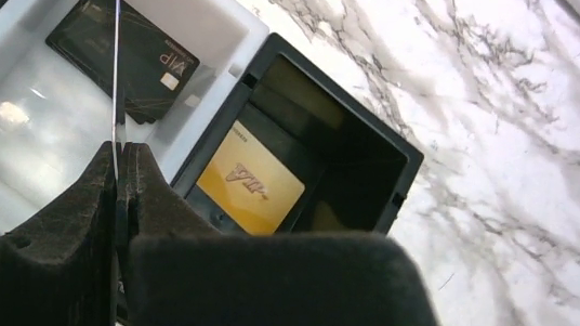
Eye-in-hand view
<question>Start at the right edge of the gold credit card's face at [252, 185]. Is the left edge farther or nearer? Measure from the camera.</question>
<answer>Nearer.</answer>
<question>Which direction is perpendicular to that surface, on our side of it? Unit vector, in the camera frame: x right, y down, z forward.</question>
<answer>x=0.49, y=-0.06, z=-0.87</answer>
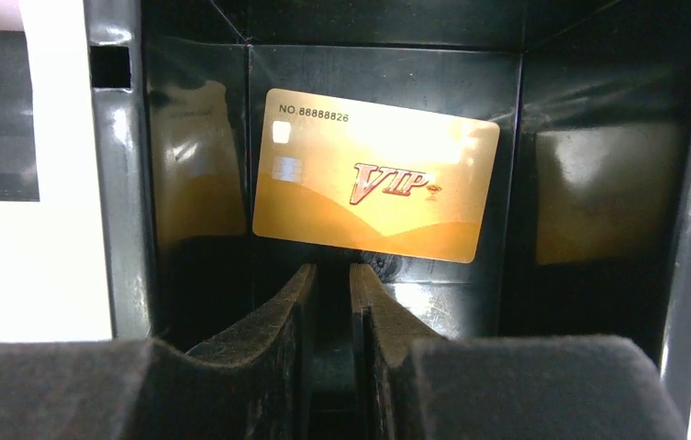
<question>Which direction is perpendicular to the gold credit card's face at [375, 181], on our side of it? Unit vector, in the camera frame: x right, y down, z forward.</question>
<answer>x=-0.01, y=0.16, z=-0.99</answer>
